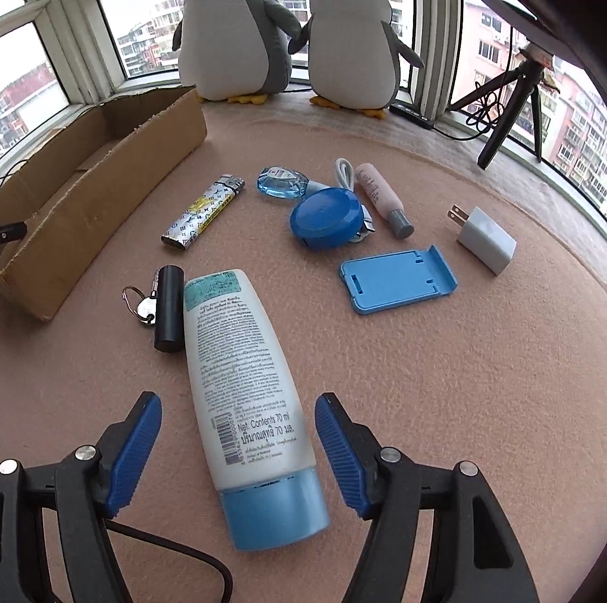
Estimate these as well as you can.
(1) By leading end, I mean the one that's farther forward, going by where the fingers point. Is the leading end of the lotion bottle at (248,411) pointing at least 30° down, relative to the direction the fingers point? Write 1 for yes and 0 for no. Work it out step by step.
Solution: Ends: upper (215,272); lower (282,546)
Axis, lower to upper (right, down, forward): [-0.33, -0.79, 0.51]
Fingers: [-0.22, -0.18, 0.96]
Result: 0
